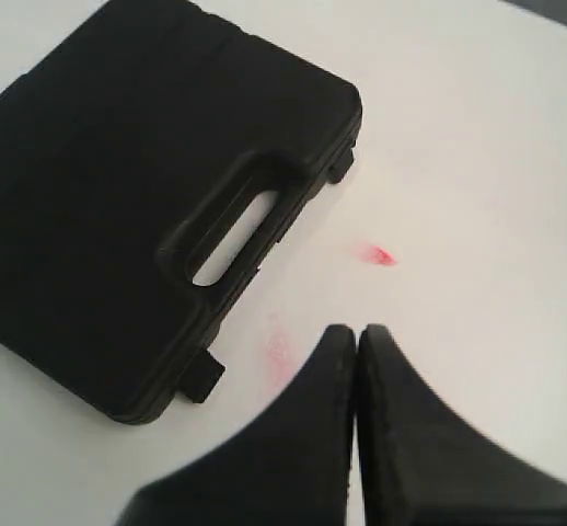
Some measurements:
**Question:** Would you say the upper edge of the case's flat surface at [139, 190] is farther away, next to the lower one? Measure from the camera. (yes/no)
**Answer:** yes

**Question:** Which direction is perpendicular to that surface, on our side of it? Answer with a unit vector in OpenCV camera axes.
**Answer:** x=-0.05, y=-0.39, z=-0.92

